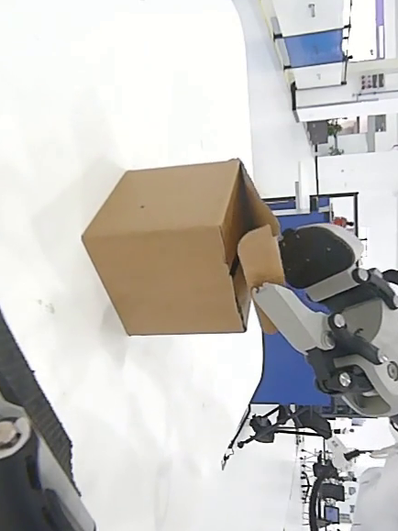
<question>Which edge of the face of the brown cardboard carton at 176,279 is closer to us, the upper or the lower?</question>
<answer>Upper</answer>
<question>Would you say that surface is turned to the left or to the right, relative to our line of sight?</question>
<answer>Left</answer>
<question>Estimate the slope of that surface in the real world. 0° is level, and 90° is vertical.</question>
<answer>90°</answer>
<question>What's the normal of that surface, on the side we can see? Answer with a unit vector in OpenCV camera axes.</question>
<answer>[-0.22, 0.55, -0.80]</answer>
